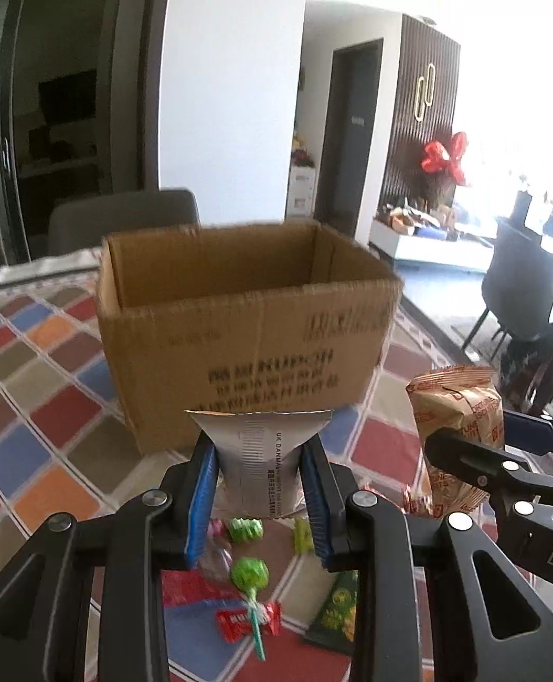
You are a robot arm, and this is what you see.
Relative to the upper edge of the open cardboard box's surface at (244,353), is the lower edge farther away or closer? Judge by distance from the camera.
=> farther away
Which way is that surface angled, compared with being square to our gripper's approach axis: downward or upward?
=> downward
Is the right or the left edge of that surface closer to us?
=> the left edge
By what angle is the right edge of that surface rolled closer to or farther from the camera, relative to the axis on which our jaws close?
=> 19 deg farther from the camera
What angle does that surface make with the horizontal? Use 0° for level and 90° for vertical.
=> 88 deg
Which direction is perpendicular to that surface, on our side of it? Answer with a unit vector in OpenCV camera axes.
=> (0.38, 0.61, -0.70)
